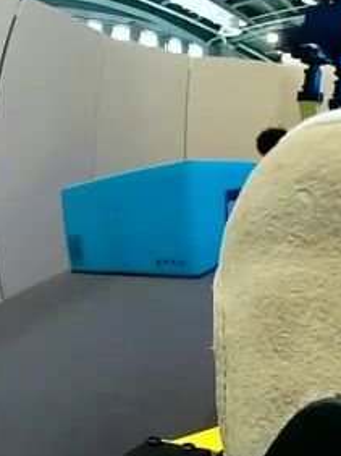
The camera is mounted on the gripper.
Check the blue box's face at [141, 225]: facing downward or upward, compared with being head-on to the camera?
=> down
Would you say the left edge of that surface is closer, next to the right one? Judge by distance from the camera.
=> nope
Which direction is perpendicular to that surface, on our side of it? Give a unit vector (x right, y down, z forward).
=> (-0.63, 0.19, -0.75)
